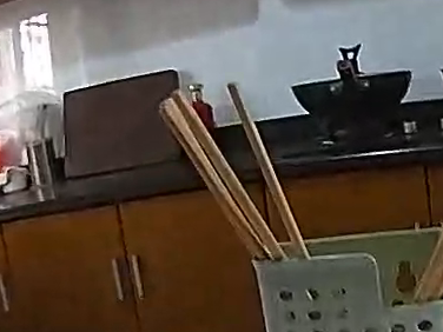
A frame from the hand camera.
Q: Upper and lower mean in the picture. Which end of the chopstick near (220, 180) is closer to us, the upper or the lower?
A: upper
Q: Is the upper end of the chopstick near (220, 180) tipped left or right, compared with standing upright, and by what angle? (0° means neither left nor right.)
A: left by 25 degrees
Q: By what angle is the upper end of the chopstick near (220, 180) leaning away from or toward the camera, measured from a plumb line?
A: toward by 8 degrees
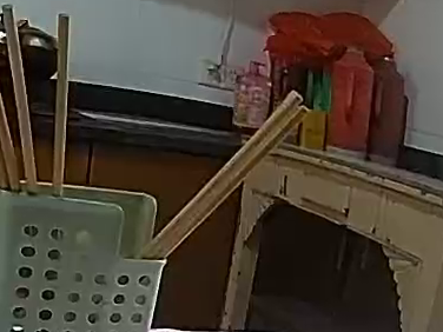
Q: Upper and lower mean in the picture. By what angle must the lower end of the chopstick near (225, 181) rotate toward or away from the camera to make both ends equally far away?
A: turn it toward the camera by 9 degrees
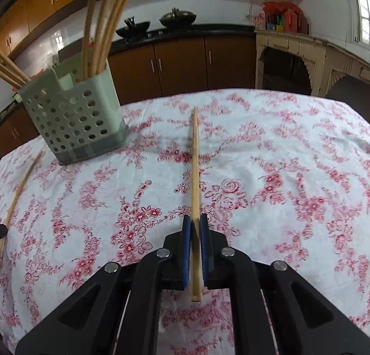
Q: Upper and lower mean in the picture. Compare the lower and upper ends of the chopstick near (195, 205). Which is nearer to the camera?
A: lower
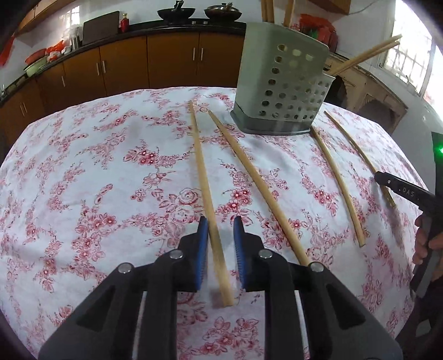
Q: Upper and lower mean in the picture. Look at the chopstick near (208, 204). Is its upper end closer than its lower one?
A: no
